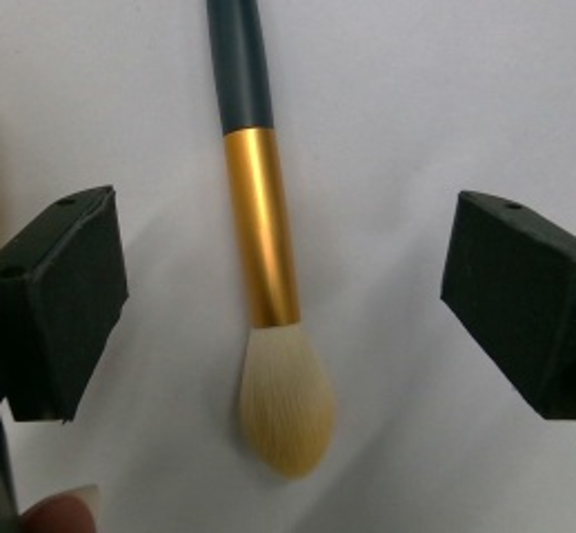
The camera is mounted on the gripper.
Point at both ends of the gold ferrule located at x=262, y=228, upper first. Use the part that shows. x=247, y=128 and x=276, y=326
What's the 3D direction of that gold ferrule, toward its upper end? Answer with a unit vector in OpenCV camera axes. x=-0.14, y=-0.99, z=-0.02
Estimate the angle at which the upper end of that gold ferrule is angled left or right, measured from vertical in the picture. Left by 8 degrees.
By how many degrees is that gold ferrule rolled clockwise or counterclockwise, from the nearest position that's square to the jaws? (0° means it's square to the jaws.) Counterclockwise by 9 degrees.
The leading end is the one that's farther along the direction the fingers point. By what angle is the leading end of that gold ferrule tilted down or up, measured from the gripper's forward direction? Up by 73 degrees.
